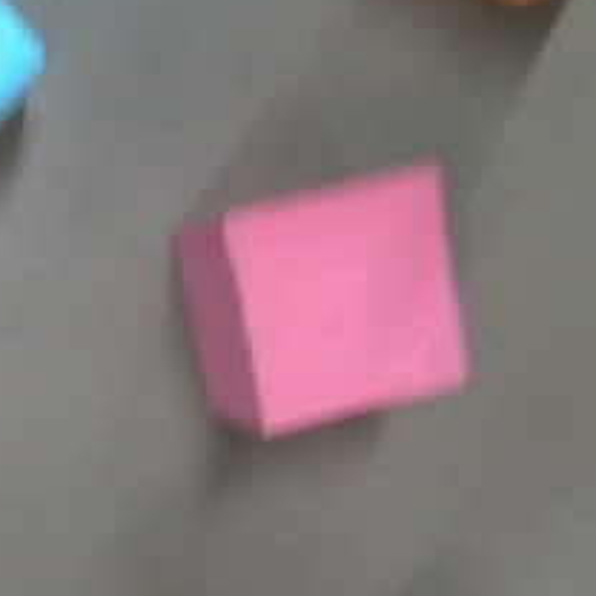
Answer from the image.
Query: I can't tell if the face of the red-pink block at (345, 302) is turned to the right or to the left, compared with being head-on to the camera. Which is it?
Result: Right.
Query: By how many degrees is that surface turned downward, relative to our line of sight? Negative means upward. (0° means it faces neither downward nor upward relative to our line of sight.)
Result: 2
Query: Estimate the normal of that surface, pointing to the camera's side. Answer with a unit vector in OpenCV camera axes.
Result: x=0.30, y=0.03, z=-0.95
